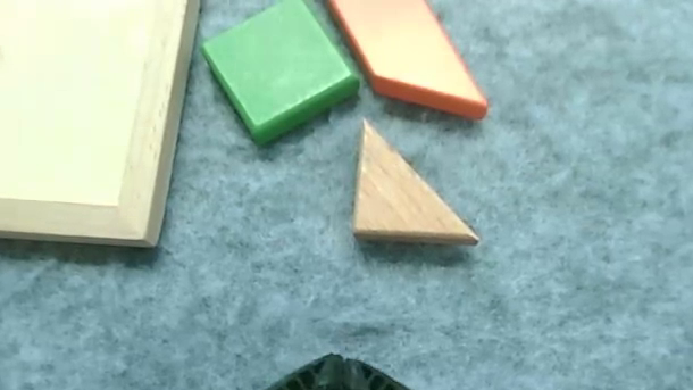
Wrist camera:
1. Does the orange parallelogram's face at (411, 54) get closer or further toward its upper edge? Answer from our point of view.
Further
